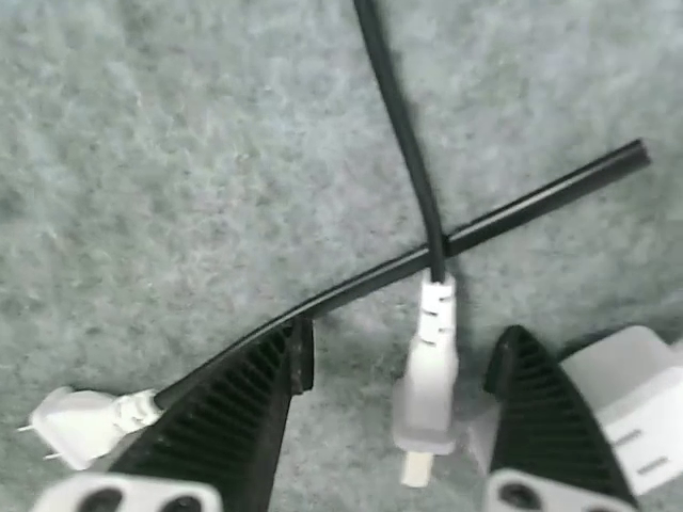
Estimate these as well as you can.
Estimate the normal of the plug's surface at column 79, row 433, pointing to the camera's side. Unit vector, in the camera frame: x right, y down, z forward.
[-0.07, 0.40, -0.92]
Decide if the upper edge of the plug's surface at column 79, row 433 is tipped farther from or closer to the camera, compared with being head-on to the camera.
closer to the camera
